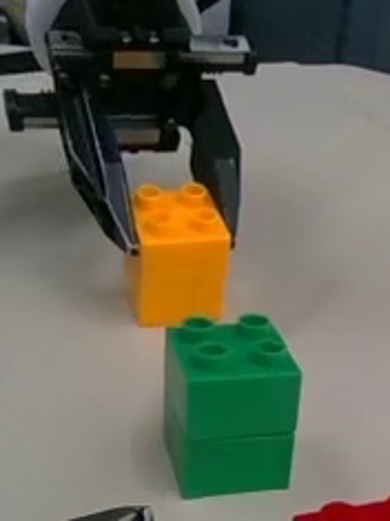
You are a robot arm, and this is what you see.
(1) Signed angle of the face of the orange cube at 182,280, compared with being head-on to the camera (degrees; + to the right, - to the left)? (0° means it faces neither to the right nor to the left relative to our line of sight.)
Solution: 17
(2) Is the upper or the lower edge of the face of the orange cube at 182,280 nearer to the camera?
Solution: Upper.
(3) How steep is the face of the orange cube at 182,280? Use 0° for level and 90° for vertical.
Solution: 84°.
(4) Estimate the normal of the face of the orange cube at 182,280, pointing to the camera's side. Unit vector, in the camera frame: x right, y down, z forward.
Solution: (0.26, 0.50, -0.83)
